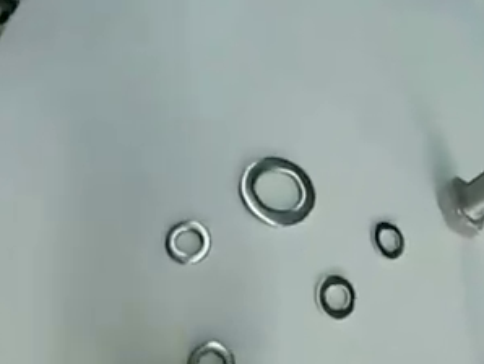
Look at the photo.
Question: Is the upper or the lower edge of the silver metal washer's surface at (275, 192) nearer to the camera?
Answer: Lower.

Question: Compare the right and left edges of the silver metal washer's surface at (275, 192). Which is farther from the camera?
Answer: Right.

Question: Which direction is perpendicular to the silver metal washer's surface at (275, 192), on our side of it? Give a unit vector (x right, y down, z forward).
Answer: [0.13, -0.49, -0.86]

